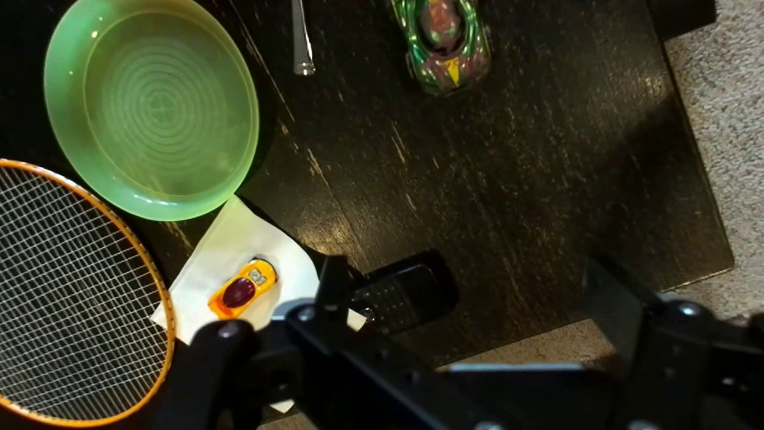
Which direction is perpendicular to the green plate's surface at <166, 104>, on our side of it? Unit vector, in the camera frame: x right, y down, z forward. (-0.15, 0.28, -0.95)
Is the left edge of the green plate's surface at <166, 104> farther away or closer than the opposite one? Farther away
